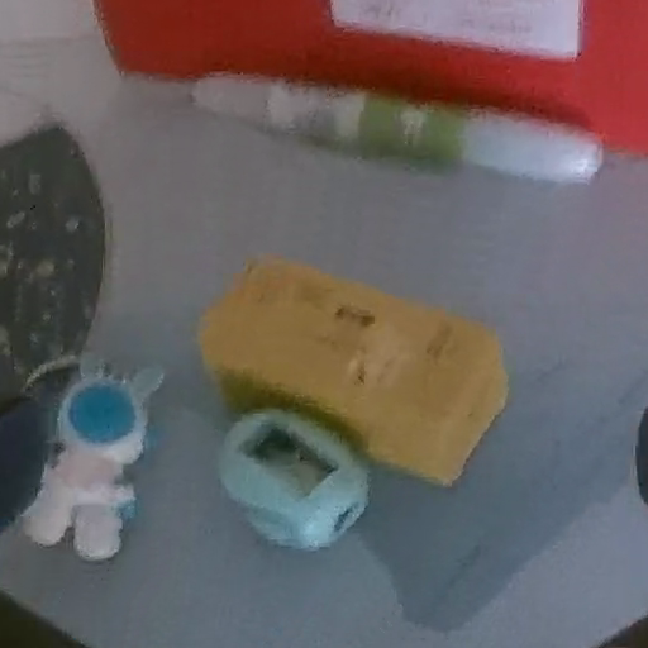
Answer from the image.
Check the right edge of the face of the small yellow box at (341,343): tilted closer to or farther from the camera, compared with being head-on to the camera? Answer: closer
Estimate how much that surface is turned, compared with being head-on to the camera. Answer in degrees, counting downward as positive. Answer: -35
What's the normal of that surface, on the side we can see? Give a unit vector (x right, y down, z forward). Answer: (-0.15, -0.58, -0.80)
